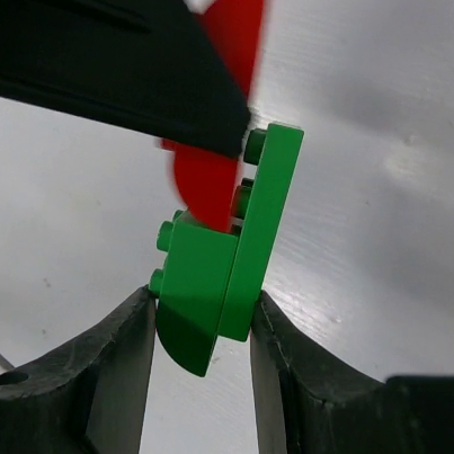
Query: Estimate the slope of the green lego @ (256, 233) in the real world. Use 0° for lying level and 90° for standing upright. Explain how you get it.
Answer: Ends: upper (281, 125); lower (231, 338)
Axis, lower to upper (right, down, forward): (0.19, -0.93, -0.31)
Up: (-0.46, -0.06, -0.89)
Result: 14 degrees
